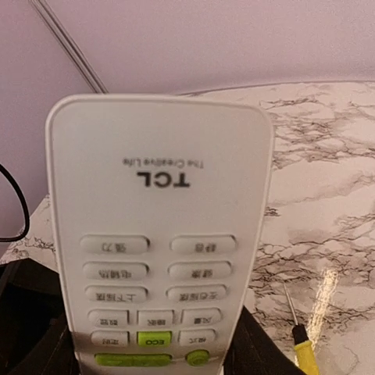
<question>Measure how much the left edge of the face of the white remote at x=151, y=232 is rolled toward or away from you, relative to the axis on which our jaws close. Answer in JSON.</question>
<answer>{"direction": "toward", "degrees": 1}</answer>
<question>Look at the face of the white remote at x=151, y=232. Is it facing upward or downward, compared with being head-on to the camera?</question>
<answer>Down</answer>
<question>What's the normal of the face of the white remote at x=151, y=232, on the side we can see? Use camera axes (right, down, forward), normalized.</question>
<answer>[0.17, 0.26, -0.95]</answer>
